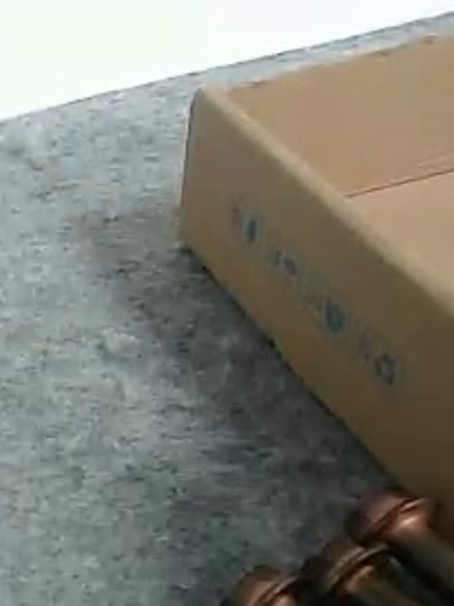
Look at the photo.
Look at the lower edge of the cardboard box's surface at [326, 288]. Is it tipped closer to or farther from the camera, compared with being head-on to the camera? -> farther from the camera
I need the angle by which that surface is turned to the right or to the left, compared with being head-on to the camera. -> 61 degrees to the left
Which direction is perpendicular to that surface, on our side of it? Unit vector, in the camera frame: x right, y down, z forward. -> (-0.90, 0.18, -0.40)
